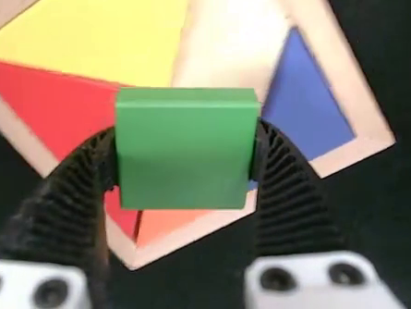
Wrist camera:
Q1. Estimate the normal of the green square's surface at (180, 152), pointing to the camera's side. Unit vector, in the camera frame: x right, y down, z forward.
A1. x=0.05, y=0.59, z=-0.81

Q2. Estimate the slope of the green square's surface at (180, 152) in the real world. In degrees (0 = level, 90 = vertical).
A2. 4°

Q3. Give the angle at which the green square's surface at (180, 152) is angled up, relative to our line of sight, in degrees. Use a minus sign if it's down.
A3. -36

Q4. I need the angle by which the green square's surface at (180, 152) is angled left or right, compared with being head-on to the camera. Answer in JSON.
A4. {"direction": "none", "degrees": 0}

